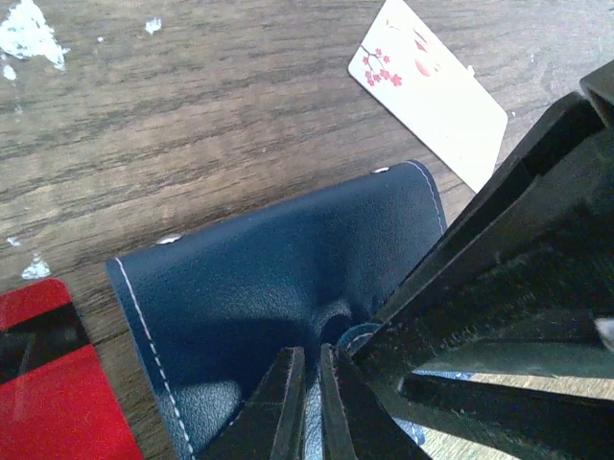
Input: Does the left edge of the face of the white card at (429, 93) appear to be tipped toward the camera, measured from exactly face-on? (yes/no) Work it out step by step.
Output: Normal (right, down, forward): (0.48, -0.16, -0.86)
Result: yes
